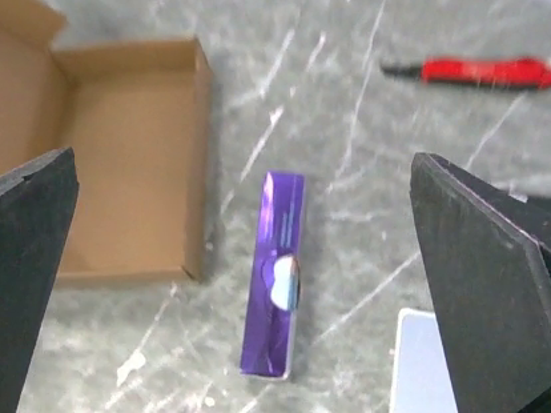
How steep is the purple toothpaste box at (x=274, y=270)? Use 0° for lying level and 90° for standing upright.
1 degree.
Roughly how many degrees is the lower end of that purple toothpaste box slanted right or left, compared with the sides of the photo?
Left by 5 degrees.
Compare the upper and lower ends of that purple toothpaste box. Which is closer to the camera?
The lower end.
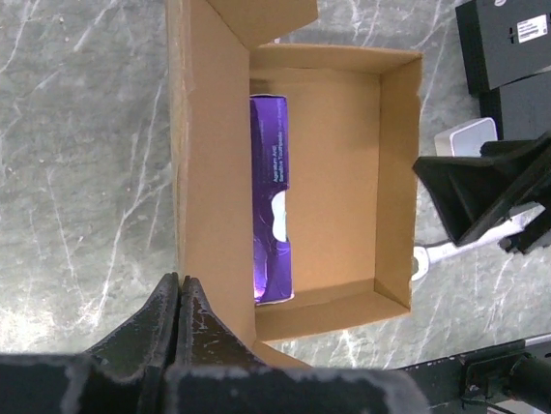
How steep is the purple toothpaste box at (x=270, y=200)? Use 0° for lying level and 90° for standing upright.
0 degrees.
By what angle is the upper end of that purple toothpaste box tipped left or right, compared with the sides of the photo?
Left by 1 degree.
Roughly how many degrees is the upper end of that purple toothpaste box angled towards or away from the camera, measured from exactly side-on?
Towards the camera by 6 degrees.
